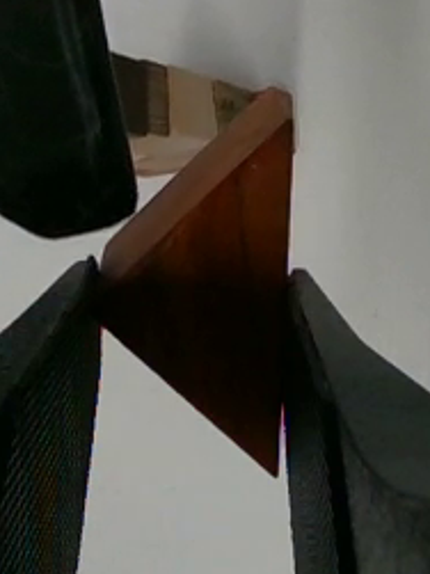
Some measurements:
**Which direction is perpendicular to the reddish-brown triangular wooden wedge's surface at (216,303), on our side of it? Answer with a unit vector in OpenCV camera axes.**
x=0.20, y=0.43, z=-0.88

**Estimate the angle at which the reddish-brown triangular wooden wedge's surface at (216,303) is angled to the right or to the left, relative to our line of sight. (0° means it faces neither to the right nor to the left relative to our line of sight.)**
To the right by 13 degrees.

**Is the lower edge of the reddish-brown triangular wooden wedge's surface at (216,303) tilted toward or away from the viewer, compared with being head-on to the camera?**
Away from the viewer.

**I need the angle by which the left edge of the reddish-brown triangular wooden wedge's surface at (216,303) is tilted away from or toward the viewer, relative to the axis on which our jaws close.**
Toward the viewer by 13 degrees.

